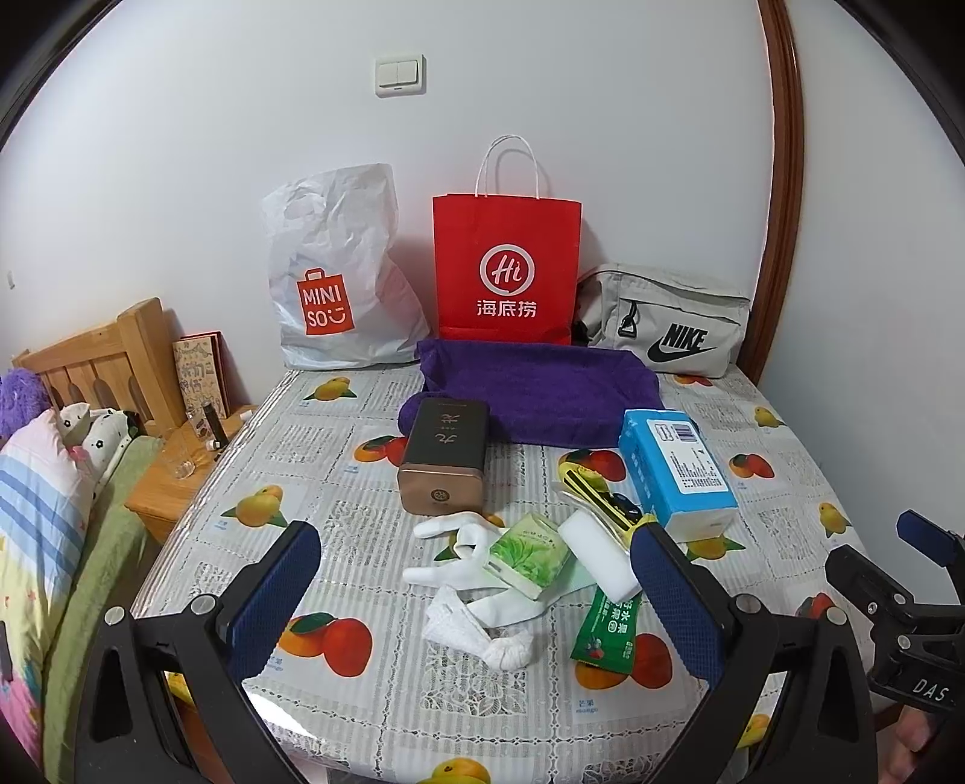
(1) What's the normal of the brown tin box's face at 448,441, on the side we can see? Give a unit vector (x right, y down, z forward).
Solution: (0.03, -0.83, -0.55)
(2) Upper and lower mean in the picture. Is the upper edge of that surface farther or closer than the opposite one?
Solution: farther
